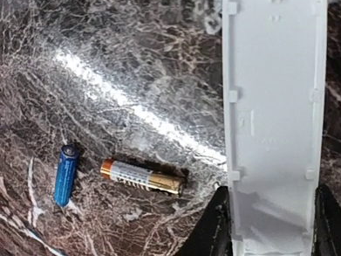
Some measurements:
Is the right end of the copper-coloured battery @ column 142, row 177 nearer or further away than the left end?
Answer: Nearer
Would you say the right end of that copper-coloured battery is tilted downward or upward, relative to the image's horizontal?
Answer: Down
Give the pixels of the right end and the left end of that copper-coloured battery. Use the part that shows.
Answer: column 183, row 187 and column 101, row 165
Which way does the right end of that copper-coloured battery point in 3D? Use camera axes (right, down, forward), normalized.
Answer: [0.94, 0.17, -0.31]
